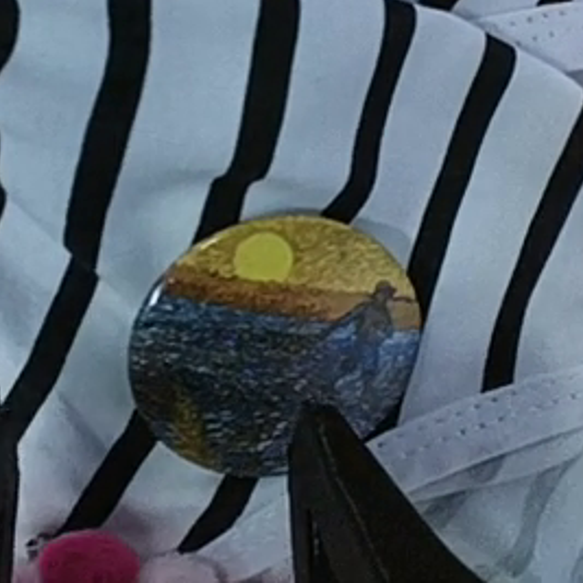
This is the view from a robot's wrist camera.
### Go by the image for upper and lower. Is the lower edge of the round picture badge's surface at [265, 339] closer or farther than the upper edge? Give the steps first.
Normal (right, down, forward): x=0.17, y=0.32, z=-0.93
Result: Farther.

